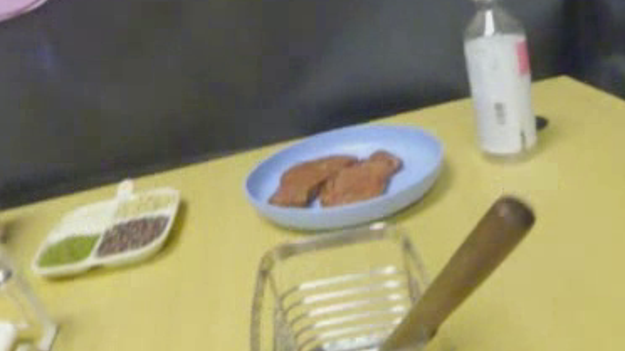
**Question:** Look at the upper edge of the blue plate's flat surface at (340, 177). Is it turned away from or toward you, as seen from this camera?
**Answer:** Away.

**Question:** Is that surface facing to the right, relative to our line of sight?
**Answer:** No.

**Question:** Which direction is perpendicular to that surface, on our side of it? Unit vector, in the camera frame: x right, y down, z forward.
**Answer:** [-0.26, -0.87, -0.41]

